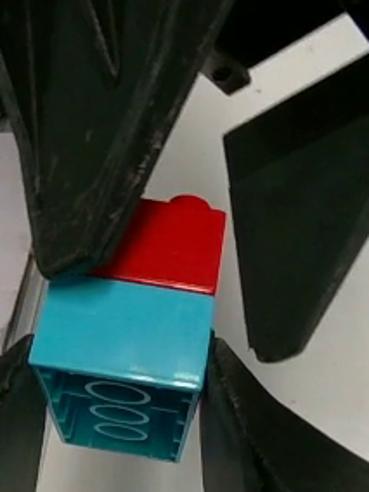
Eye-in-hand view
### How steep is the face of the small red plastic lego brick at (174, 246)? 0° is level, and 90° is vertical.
19 degrees.

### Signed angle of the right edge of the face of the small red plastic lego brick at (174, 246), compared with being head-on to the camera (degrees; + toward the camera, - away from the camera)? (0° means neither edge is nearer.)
-7

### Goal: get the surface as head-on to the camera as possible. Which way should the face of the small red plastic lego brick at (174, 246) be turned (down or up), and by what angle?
Turn it 29 degrees down.

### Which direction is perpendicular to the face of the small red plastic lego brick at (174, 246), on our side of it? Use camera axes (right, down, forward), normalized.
(0.12, -0.48, -0.87)

